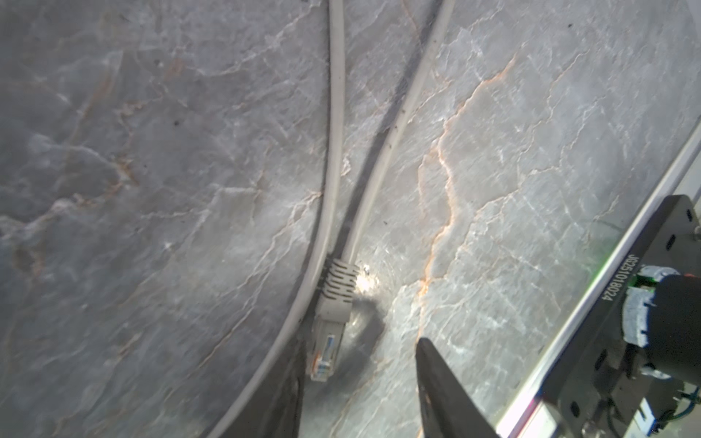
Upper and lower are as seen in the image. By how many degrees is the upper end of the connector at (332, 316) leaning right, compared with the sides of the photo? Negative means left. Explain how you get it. Ends: upper (344, 261); lower (318, 381)
Result: 12
